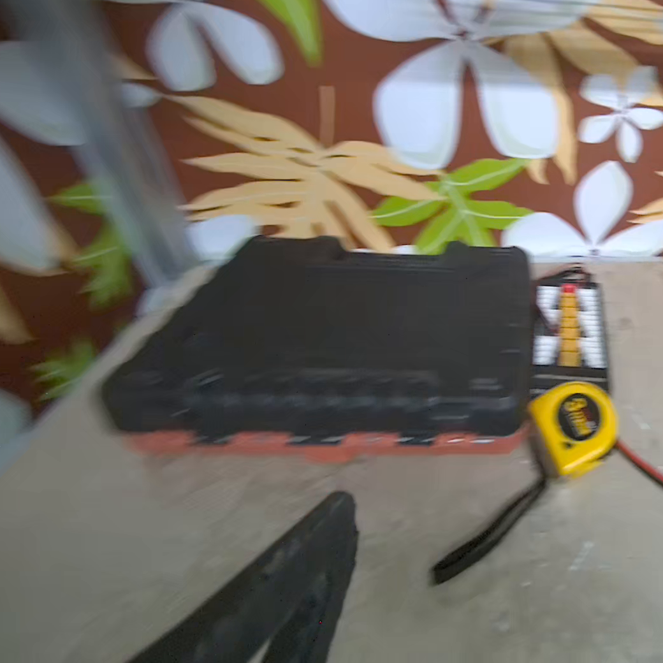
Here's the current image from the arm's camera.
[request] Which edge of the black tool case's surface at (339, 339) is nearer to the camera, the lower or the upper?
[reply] Lower.
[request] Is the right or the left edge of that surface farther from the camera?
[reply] Left.
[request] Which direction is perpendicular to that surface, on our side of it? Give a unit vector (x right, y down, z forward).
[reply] x=-0.23, y=-0.75, z=-0.62
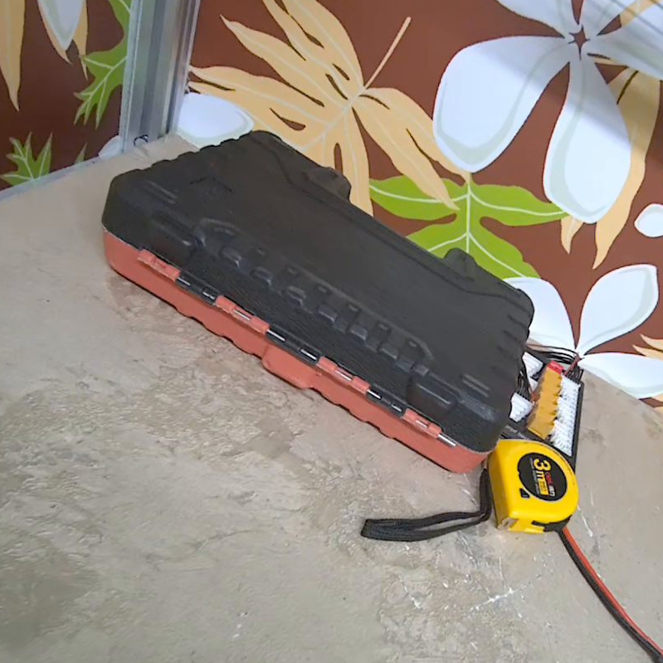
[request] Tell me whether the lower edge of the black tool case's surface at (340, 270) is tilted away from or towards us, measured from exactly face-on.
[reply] Towards.
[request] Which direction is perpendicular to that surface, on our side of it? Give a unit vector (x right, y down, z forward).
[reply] x=0.34, y=-0.77, z=-0.53
